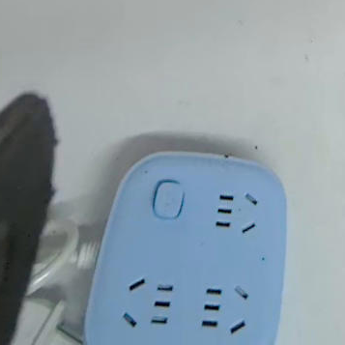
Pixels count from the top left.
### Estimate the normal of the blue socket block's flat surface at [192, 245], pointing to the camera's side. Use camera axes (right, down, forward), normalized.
x=0.05, y=-0.40, z=-0.91

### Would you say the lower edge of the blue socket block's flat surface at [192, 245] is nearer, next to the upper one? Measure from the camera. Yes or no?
yes

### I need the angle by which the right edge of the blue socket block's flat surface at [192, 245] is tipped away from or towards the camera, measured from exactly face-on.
4 degrees away

